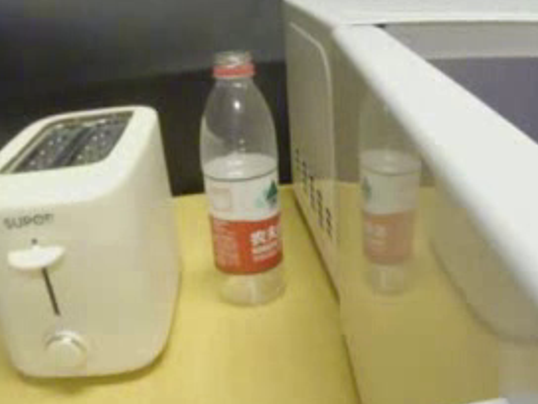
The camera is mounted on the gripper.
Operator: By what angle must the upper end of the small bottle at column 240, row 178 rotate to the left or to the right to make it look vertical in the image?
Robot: Turn it right by 5 degrees.
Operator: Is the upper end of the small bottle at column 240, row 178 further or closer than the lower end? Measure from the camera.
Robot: Closer.
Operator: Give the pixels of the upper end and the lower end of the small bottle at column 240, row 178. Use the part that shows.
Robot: column 232, row 51 and column 252, row 304
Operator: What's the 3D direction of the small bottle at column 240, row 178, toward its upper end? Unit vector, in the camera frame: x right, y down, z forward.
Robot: x=-0.07, y=-0.97, z=-0.22
